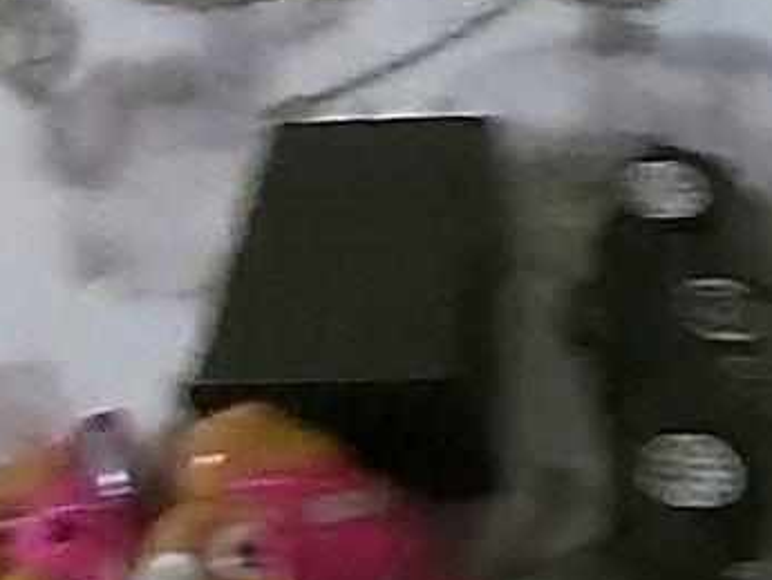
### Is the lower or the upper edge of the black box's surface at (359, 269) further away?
Upper.

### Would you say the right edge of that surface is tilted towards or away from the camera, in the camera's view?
Towards.

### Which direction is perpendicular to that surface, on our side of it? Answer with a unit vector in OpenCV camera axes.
[-0.19, -0.66, -0.73]

